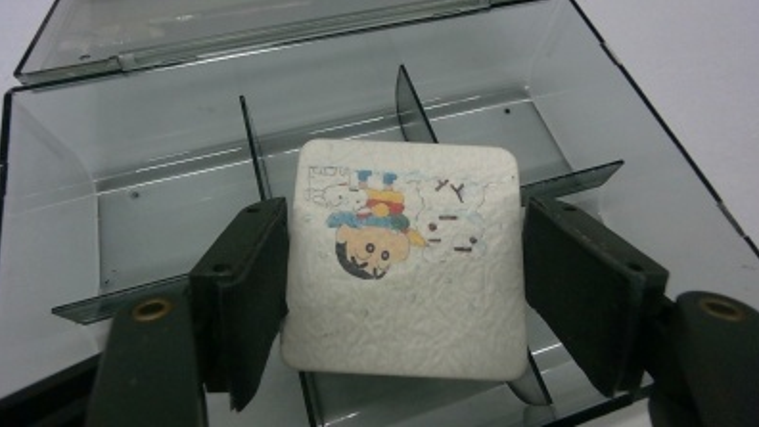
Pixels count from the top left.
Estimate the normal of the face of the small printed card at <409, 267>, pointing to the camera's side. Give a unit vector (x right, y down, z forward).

(0.02, -0.19, -0.98)

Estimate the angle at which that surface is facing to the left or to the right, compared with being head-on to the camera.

5 degrees right.

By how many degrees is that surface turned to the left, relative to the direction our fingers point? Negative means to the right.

0

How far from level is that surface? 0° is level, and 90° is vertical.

14 degrees.

